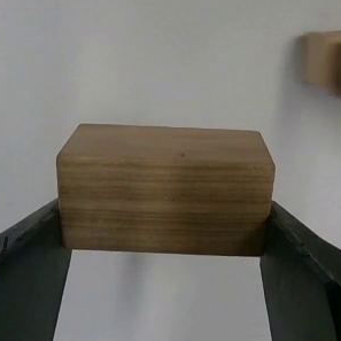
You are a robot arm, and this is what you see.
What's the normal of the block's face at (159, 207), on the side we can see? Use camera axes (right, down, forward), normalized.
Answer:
[-0.04, 0.44, -0.90]
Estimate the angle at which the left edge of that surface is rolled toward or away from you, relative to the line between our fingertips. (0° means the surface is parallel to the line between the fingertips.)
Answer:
0°.
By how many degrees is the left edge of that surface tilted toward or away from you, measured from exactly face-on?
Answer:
4° away.
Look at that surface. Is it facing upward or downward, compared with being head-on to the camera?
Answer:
Down.
